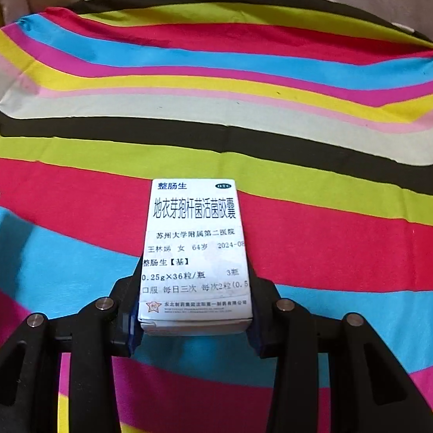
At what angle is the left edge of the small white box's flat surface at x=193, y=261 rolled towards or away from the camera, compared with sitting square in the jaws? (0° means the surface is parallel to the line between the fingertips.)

0 deg

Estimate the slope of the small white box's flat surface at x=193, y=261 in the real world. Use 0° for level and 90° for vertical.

4 deg

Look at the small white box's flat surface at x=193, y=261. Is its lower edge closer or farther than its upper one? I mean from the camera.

closer

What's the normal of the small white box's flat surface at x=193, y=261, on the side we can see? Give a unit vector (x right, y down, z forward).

[0.08, -0.53, -0.84]

